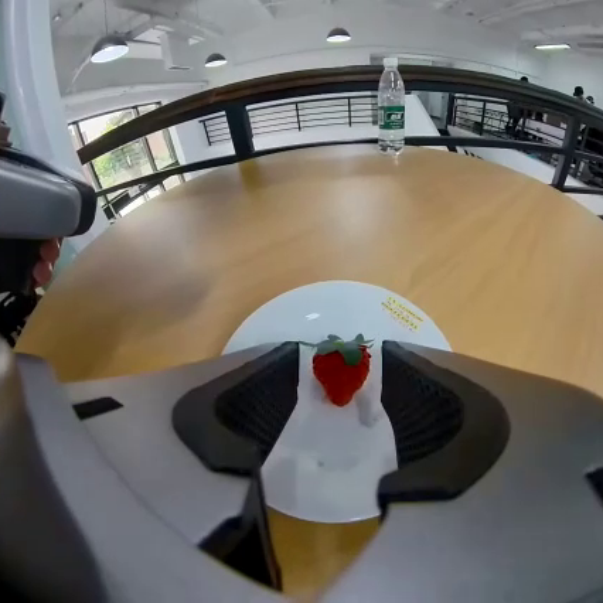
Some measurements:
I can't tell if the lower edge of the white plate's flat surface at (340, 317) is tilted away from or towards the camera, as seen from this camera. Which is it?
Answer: towards the camera
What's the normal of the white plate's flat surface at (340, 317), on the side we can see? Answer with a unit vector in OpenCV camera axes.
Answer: x=-0.19, y=-0.59, z=-0.78
